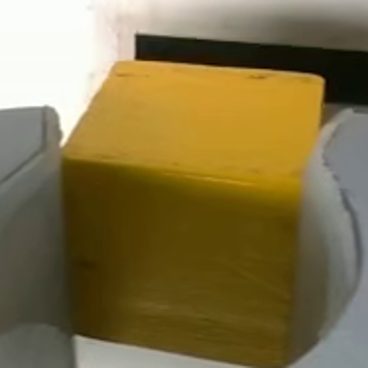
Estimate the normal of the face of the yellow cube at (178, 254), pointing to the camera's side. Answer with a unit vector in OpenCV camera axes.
[-0.14, 0.38, -0.91]
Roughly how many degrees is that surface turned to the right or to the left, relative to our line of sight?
10° to the left.
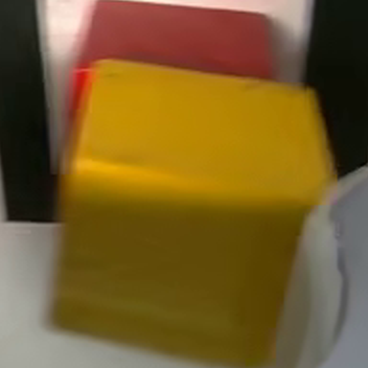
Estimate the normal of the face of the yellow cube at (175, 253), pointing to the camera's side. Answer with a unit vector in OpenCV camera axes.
[-0.07, 0.50, -0.86]
